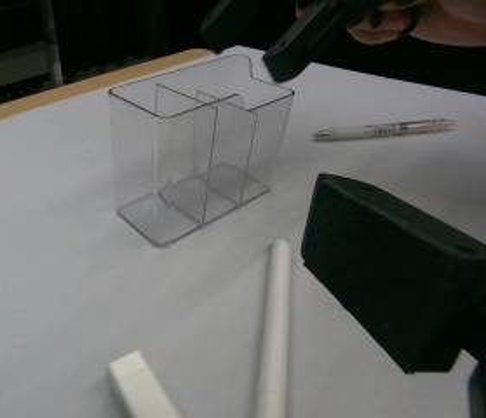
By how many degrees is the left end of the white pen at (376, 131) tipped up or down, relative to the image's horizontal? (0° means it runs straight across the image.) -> Down by 5°.
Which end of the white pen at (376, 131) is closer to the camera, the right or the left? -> Left.
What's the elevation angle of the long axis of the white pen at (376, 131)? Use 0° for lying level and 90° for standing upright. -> 1°.
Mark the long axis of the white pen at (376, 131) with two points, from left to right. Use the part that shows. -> (312, 136) and (453, 124)
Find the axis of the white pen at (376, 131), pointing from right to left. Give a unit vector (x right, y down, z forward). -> x=-0.94, y=0.09, z=-0.34
